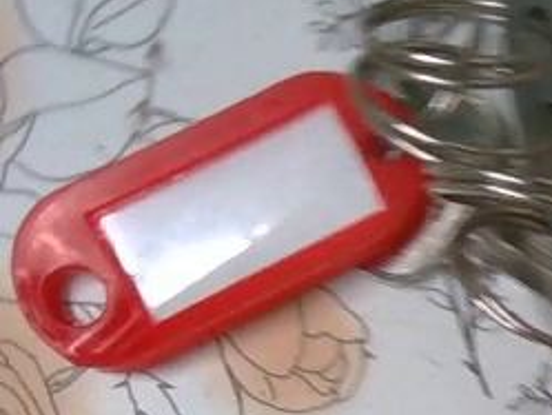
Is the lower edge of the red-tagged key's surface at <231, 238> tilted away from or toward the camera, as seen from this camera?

toward

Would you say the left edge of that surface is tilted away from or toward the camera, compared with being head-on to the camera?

away

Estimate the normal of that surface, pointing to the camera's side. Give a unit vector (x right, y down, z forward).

[-0.40, -0.39, -0.83]

